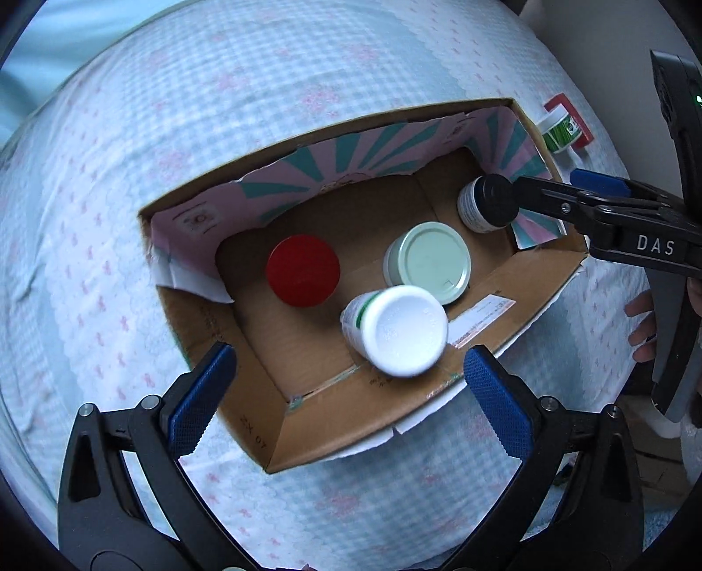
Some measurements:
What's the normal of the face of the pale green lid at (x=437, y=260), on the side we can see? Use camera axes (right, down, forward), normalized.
(0.18, -0.01, -0.98)
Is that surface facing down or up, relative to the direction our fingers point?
up
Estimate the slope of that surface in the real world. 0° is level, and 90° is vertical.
2°
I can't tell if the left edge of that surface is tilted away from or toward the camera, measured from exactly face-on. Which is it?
toward
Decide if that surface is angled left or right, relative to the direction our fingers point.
right
